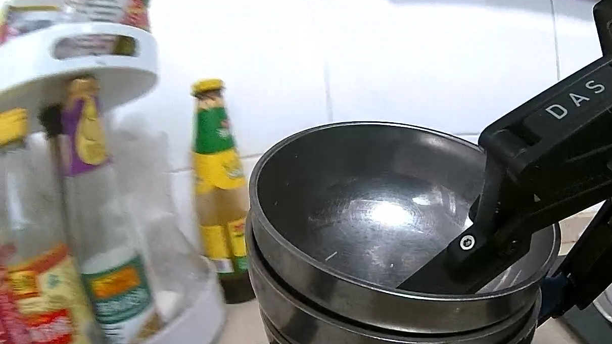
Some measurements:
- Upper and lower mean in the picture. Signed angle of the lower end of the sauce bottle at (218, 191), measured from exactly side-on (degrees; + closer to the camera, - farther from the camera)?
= -4
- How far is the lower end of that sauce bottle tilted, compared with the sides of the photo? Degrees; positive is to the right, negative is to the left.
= 7
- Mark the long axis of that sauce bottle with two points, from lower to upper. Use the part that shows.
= (238, 302) and (209, 79)
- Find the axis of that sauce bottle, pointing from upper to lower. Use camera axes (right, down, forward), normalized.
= [0.11, 0.99, 0.04]
